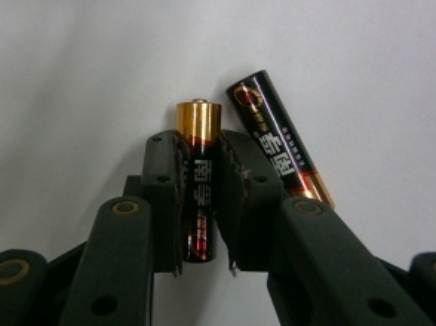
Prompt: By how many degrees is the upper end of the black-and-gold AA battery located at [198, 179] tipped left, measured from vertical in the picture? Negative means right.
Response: 0

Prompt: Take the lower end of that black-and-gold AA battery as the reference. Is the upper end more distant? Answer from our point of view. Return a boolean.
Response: False

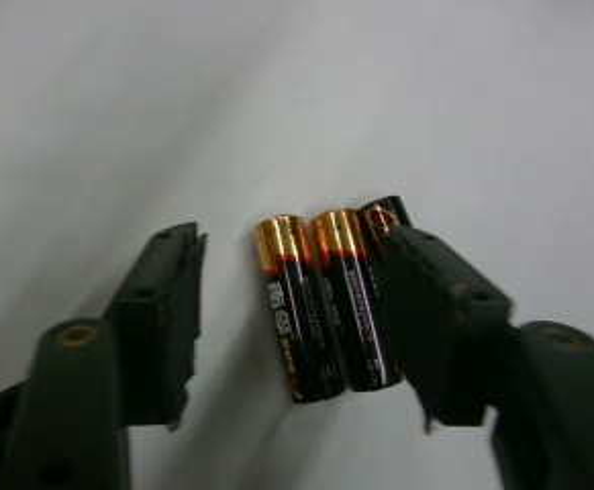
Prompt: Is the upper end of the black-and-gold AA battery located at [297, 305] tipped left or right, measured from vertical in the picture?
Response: Left.

